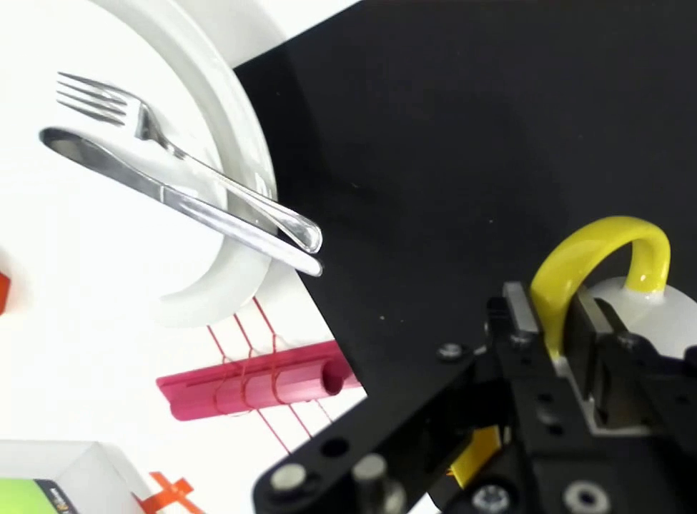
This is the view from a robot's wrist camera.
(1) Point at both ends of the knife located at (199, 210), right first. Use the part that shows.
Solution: (322, 272) and (40, 131)
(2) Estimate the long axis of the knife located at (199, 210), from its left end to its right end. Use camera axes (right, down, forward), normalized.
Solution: x=0.84, y=0.42, z=-0.35
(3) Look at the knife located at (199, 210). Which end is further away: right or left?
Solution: Left.
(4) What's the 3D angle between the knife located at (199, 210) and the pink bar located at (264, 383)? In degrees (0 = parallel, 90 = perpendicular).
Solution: 41 degrees.
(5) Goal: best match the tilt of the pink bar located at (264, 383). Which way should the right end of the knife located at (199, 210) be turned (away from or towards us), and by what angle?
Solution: Turn it 5 degrees towards us.
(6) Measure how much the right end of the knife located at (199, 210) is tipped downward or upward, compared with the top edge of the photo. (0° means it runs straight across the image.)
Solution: 26 degrees down.
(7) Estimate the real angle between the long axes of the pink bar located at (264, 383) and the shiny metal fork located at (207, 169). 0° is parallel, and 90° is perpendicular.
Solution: 49 degrees.
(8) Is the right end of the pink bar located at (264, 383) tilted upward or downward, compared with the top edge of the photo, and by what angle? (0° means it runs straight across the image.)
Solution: 13 degrees up.
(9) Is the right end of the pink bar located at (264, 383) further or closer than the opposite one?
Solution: Closer.
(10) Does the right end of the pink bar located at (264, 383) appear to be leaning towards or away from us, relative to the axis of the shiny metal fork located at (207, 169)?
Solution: Towards.
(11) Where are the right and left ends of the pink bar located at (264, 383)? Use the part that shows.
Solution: (355, 362) and (158, 407)
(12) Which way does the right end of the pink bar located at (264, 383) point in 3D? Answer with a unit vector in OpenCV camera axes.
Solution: x=0.82, y=-0.26, z=-0.50
